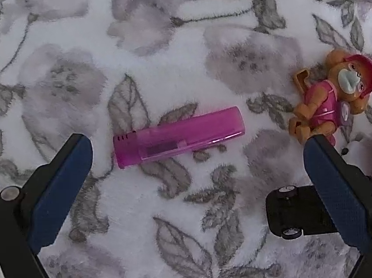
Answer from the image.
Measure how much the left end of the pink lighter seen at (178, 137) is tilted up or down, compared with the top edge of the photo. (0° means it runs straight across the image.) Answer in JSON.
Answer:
{"direction": "down", "degrees": 15}
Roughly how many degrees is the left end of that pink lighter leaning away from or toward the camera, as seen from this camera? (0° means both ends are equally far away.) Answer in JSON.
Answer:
{"direction": "toward", "degrees": 7}
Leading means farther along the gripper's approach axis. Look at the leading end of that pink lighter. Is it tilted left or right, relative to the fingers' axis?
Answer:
right
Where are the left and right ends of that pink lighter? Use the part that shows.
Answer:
(113, 153) and (242, 118)
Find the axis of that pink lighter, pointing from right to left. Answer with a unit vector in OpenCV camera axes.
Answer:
[-0.95, 0.28, -0.13]
